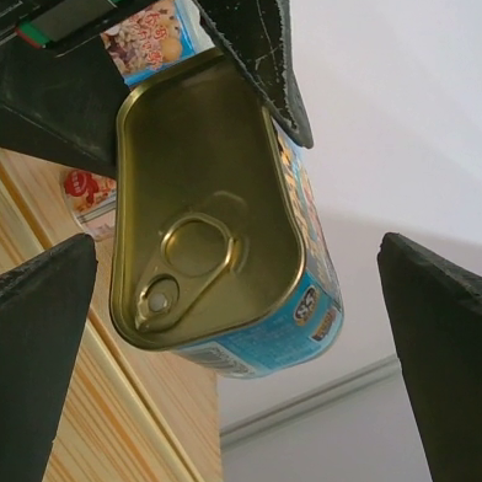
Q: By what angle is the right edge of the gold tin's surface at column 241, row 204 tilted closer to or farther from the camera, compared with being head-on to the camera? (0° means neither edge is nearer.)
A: Closer to the camera by 26°.
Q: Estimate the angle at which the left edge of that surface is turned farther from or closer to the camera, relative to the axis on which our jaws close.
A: Farther from the camera by 23°.
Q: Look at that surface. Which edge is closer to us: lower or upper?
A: The lower edge.
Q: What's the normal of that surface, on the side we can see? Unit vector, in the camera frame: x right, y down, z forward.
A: x=-0.38, y=-0.41, z=-0.83
